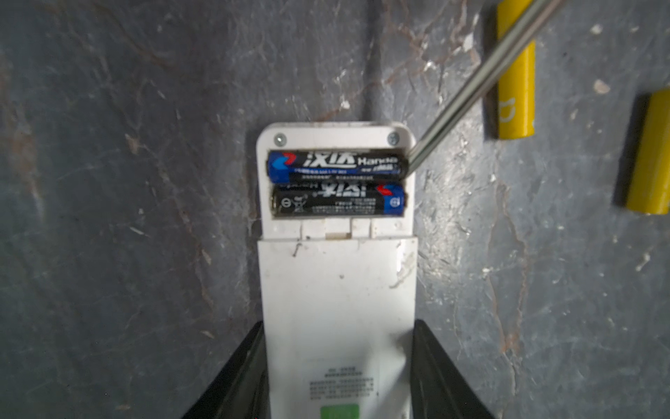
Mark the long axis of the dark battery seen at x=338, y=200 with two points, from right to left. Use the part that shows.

x=404, y=199 and x=271, y=200

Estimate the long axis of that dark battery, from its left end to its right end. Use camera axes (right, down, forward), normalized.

(1.00, -0.01, 0.01)

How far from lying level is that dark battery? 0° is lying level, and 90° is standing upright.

1 degree

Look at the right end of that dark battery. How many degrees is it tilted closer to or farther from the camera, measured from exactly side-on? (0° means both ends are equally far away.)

Farther by 1 degree

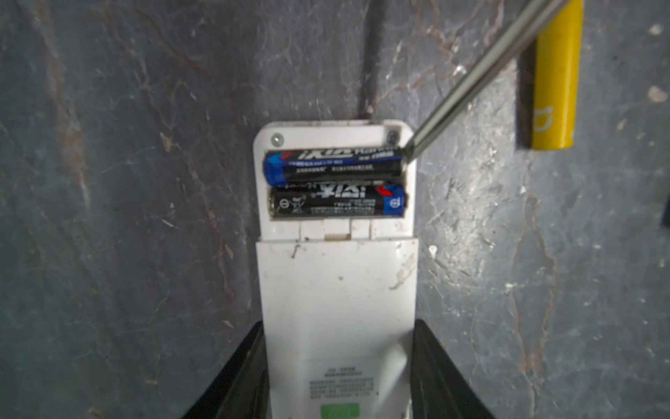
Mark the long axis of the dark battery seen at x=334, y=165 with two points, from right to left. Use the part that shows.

x=405, y=162 and x=263, y=168

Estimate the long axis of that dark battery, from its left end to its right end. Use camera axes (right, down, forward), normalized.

(0.99, -0.03, -0.11)

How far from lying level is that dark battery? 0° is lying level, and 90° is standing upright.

1 degree

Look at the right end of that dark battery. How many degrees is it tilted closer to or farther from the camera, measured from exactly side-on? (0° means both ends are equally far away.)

Closer by 6 degrees

